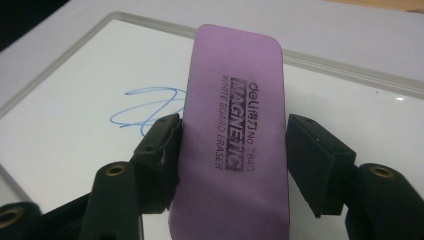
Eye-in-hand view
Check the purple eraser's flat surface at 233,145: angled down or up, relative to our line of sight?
up
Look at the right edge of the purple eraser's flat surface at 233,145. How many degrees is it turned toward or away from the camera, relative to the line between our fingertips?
3 deg away
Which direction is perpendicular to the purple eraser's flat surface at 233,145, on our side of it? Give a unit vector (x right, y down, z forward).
[0.06, -0.33, -0.94]
